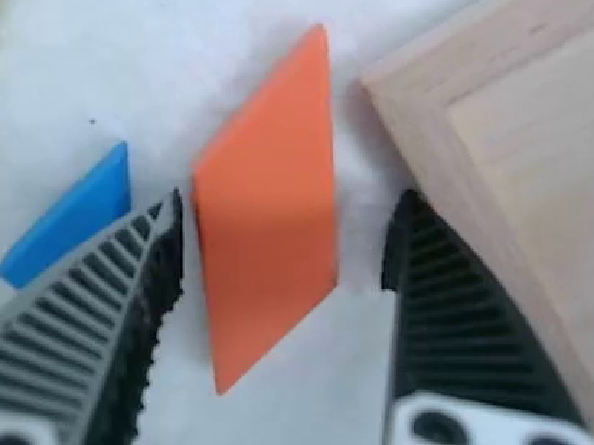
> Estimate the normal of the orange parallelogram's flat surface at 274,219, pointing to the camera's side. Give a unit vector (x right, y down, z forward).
x=0.25, y=0.46, z=-0.85
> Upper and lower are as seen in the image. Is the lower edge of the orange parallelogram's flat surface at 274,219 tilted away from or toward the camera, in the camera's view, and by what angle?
28° away.
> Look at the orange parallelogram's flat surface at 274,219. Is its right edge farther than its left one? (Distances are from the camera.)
Yes.
